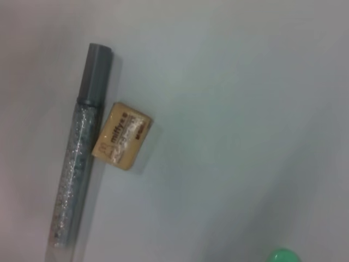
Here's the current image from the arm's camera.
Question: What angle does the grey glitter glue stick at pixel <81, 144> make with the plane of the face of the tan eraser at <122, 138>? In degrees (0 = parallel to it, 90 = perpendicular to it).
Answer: 1 degree

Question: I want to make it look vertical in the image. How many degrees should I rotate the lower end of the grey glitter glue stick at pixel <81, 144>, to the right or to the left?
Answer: turn it 12 degrees right

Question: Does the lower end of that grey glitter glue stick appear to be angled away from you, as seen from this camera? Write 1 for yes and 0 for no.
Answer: 1

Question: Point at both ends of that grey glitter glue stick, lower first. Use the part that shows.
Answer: <59, 248> and <101, 45>

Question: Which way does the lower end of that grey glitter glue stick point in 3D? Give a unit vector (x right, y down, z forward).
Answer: [-0.23, 0.97, 0.10]

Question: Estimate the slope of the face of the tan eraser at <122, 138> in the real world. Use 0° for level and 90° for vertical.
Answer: 2 degrees

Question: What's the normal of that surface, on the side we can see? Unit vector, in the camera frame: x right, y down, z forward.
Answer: [-0.05, 0.08, -1.00]

